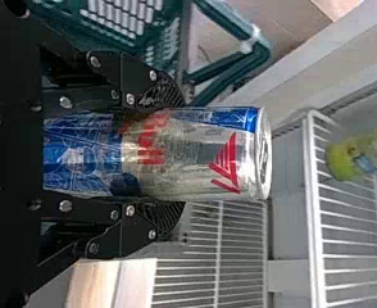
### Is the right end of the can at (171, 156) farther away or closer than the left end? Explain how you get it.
Ends: right (271, 156); left (42, 155)
Axis, left to right (right, down, forward): [0.94, 0.00, -0.34]
Result: closer

